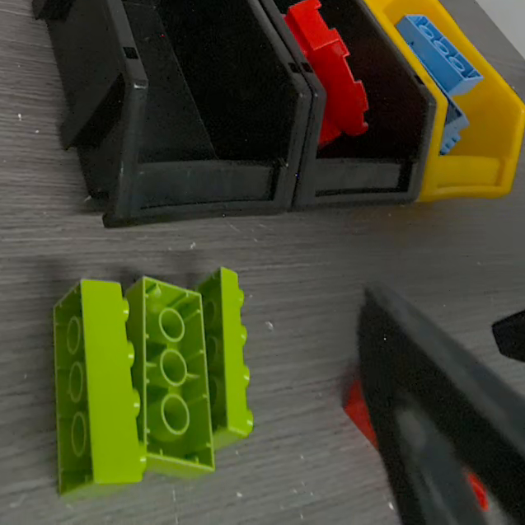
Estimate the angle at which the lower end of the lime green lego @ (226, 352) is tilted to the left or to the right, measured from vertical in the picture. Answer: 4 degrees right
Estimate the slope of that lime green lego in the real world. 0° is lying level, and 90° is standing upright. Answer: 5 degrees
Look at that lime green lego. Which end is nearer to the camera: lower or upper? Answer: lower
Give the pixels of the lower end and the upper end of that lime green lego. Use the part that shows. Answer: (233, 449) and (219, 268)
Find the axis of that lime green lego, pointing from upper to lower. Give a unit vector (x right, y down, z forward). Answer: [0.08, 0.82, -0.57]
